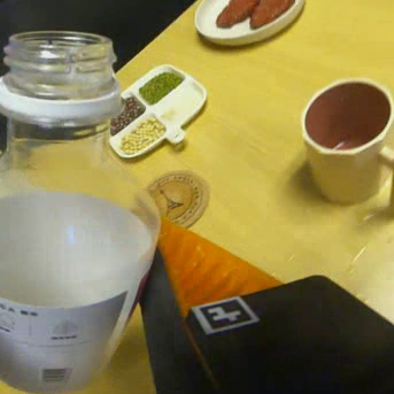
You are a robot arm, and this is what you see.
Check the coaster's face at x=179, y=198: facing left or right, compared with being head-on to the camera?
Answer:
left
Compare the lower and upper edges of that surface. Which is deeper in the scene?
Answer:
upper
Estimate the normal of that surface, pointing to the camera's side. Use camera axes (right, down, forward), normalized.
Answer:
[-0.38, -0.53, -0.76]
